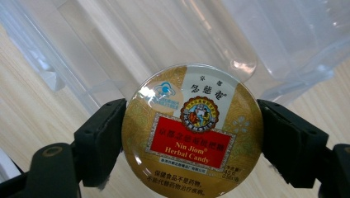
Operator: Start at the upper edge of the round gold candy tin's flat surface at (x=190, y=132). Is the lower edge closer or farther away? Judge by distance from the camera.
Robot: farther away
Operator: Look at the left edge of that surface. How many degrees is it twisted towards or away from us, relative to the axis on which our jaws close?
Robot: 0°
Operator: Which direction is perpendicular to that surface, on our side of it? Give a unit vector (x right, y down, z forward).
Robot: (0.01, 0.10, -1.00)
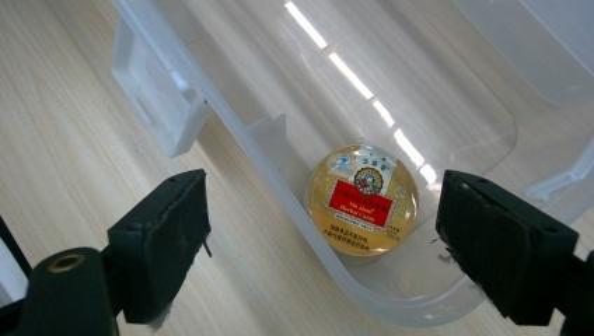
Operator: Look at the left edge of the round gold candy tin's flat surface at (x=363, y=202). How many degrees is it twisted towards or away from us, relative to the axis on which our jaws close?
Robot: 0°
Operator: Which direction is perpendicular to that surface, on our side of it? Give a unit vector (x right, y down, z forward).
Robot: (0.00, -0.17, -0.99)
